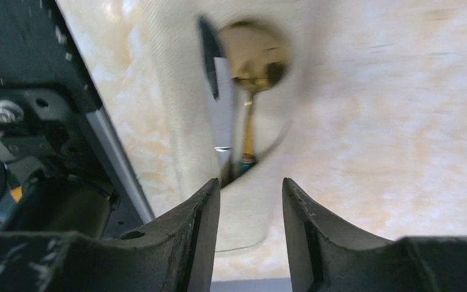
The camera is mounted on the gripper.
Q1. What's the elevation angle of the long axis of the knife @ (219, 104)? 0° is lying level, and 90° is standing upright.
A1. 0°

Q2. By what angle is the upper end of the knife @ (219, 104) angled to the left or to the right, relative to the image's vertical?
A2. To the left by 6°

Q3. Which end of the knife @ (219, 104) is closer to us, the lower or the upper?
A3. The upper end

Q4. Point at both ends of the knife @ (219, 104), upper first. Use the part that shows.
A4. (211, 15) and (227, 184)

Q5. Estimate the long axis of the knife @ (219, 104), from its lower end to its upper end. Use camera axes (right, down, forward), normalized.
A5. x=-0.05, y=-0.73, z=-0.68

